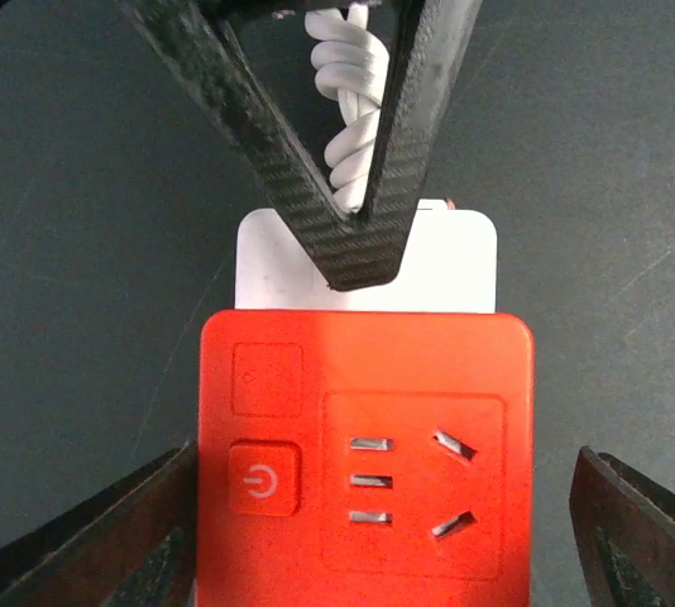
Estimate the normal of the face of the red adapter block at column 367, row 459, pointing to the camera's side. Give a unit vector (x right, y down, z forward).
(-0.20, -0.04, -0.98)
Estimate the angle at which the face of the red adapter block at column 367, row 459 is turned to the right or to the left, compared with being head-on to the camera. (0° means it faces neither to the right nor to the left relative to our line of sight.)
Left by 8 degrees
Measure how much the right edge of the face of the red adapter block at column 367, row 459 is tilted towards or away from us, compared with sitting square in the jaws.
Towards by 5 degrees
